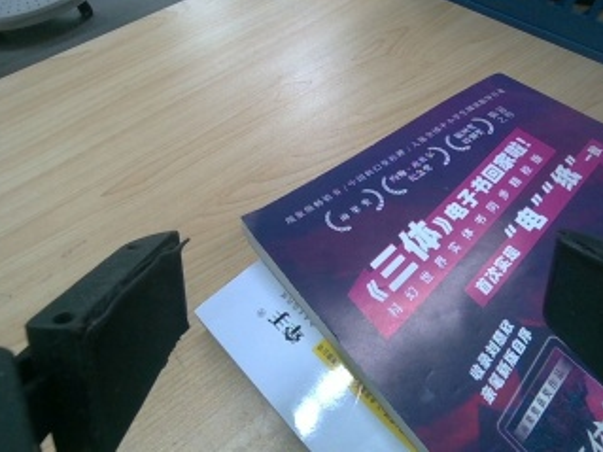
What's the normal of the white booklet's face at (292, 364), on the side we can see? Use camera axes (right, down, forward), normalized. (-0.13, -0.56, -0.82)
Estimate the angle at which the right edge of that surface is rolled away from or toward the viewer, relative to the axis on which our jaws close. 5 degrees toward.
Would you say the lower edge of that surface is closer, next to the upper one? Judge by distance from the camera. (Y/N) Y
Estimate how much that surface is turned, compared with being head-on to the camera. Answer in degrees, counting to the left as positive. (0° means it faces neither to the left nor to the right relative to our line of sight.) 9
